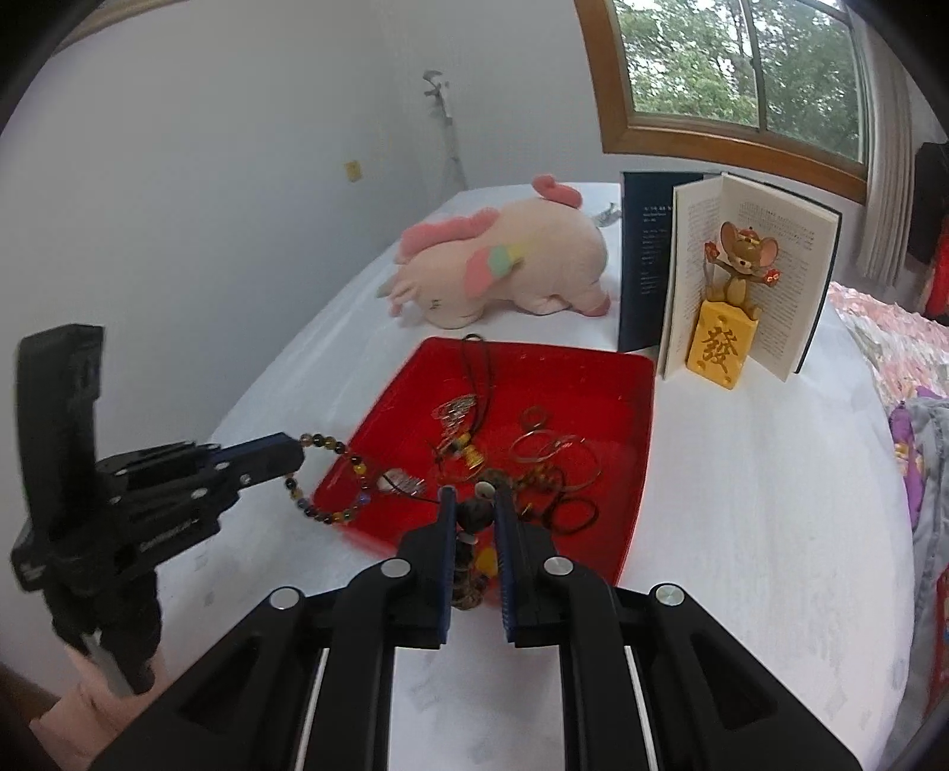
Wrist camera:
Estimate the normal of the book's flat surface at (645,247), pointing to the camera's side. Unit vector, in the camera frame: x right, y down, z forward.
[0.02, 0.66, -0.75]
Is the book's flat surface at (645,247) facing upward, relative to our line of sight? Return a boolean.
False
